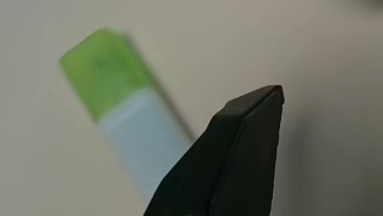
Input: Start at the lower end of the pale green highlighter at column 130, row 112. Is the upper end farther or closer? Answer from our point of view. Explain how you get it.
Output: Ends: upper column 86, row 35; lower column 173, row 185
Axis, lower to upper (right, down, forward): (-0.46, -0.79, 0.40)
Result: farther
